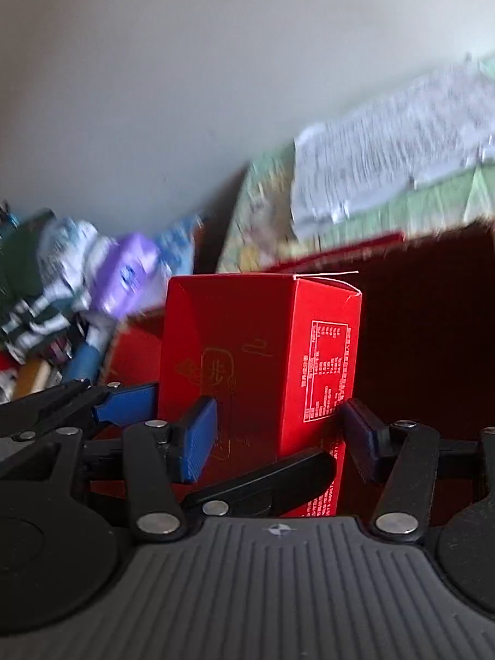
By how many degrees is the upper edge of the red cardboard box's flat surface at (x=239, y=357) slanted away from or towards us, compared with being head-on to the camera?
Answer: Away by 3°.
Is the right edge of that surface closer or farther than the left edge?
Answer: Closer.
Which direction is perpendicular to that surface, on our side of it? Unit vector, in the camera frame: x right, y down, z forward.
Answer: x=-0.69, y=-0.09, z=-0.71
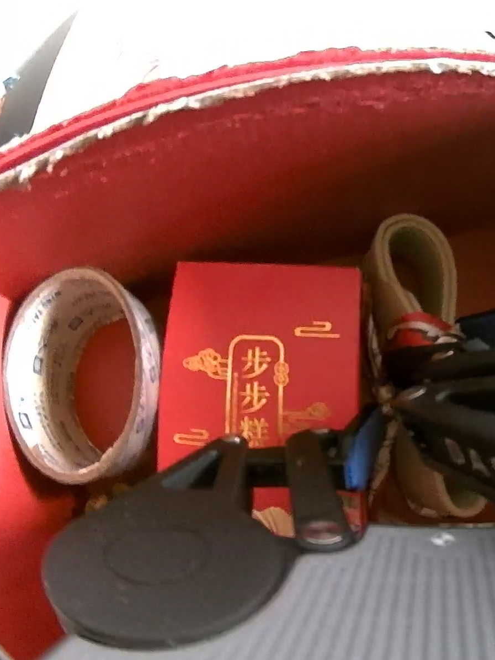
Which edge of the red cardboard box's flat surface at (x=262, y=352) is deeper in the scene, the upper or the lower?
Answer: Upper.
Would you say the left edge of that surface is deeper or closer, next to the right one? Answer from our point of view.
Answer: Deeper.
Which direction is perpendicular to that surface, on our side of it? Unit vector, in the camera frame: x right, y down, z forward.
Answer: x=-0.17, y=-0.23, z=-0.96
